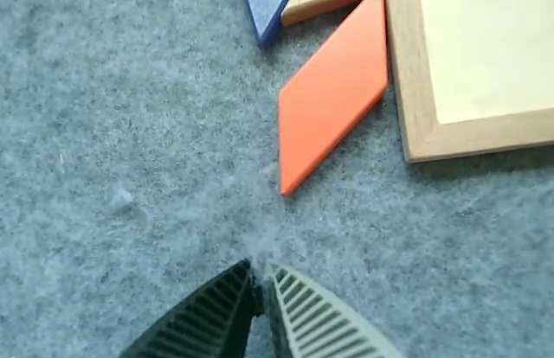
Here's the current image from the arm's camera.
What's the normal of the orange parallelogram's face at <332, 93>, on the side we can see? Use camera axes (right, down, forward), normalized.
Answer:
x=-0.14, y=-0.14, z=-0.98
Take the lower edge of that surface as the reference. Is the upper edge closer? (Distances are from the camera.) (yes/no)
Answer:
no
